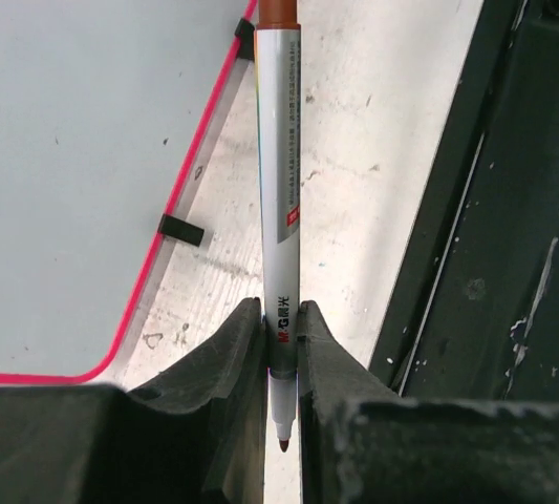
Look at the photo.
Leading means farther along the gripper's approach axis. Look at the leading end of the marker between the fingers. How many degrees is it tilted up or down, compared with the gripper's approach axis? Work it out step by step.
Ends: upper column 275, row 0; lower column 287, row 450
Axis, lower to upper (right, down, forward): (-0.03, -0.94, -0.33)
Fingers: (0.04, -0.77, 0.64)
Result: 59° up
